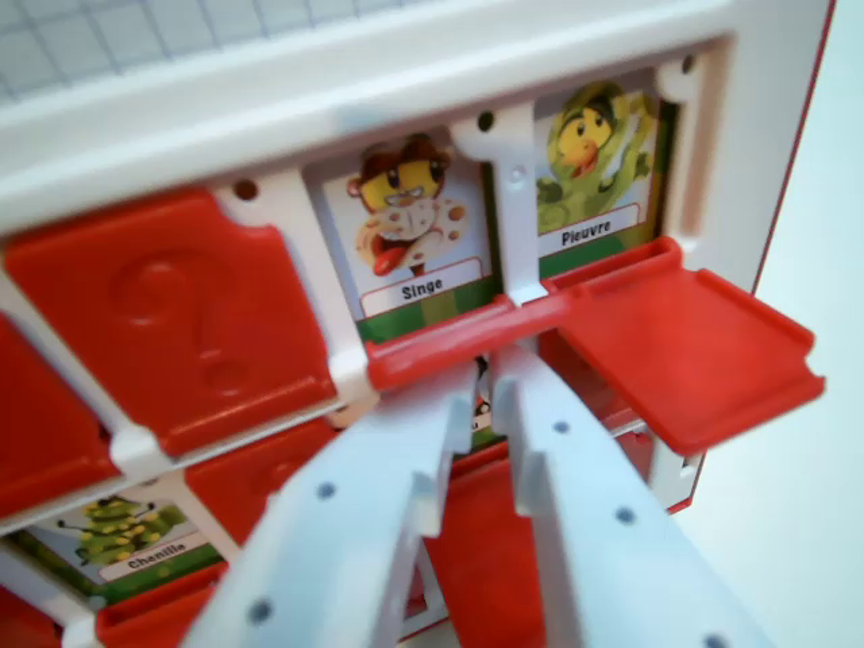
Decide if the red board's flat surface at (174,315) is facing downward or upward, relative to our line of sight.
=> downward
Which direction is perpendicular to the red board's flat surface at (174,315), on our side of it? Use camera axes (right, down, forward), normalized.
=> x=0.34, y=0.54, z=-0.77
